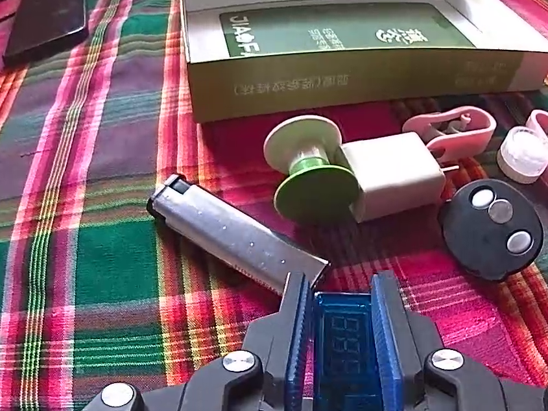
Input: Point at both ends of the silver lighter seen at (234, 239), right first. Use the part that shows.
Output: (317, 285) and (154, 190)
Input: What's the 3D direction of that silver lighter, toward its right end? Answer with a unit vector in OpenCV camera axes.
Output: (0.84, 0.44, -0.31)
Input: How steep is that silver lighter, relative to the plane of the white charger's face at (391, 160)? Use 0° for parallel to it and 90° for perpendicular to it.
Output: 0°.
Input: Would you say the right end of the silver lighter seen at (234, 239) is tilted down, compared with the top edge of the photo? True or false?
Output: True.
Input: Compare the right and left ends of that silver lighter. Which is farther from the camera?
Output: Left.
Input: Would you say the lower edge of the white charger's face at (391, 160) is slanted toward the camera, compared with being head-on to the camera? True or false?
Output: True.
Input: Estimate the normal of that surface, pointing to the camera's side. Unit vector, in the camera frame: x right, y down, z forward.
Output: (0.01, -0.60, -0.80)
